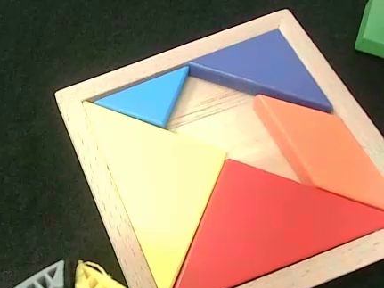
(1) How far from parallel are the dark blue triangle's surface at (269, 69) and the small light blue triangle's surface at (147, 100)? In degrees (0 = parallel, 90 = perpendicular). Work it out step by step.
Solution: Normal (right, down, forward): (0.15, -0.52, -0.84)
Other normal: (0.15, -0.48, -0.86)
Result: 2°.
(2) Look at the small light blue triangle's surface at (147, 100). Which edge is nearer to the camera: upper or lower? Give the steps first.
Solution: Normal (right, down, forward): (0.15, -0.48, -0.86)
Result: The lower edge.
